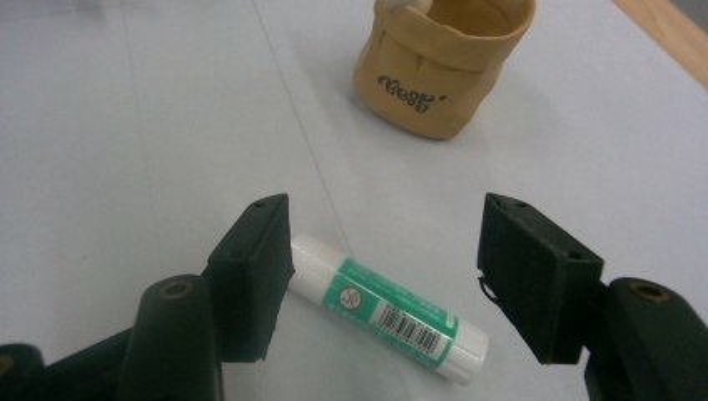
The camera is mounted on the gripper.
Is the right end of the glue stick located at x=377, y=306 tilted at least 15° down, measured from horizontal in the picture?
yes

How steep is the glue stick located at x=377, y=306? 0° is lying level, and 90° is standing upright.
0°

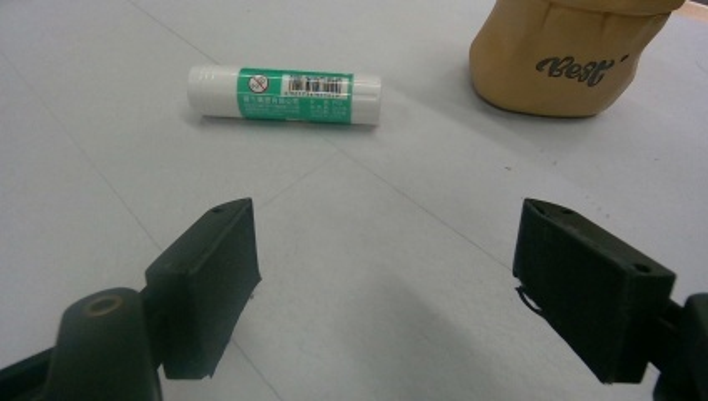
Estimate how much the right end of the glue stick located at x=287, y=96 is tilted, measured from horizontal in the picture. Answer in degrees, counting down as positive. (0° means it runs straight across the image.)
5

